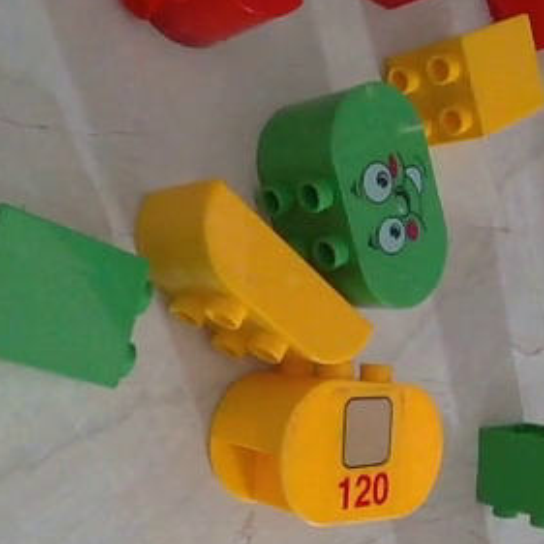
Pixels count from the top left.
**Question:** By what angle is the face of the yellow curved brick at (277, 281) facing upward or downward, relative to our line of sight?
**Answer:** 0°.

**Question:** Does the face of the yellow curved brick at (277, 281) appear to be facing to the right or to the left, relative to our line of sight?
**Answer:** To the right.

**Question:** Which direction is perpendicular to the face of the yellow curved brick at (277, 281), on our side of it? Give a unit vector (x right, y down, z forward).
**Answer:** x=0.63, y=-0.01, z=-0.78

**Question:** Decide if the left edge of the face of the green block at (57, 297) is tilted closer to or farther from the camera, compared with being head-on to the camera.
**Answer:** Closer to the camera.

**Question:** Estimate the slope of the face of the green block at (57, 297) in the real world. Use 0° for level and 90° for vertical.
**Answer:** 0°.

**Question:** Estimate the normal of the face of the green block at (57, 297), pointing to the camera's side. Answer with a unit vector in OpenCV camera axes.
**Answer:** x=0.63, y=-0.02, z=-0.78

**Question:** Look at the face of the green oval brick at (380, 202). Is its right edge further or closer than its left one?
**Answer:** Further.

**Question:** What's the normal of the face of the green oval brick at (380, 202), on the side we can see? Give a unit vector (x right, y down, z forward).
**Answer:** x=0.62, y=-0.02, z=-0.78

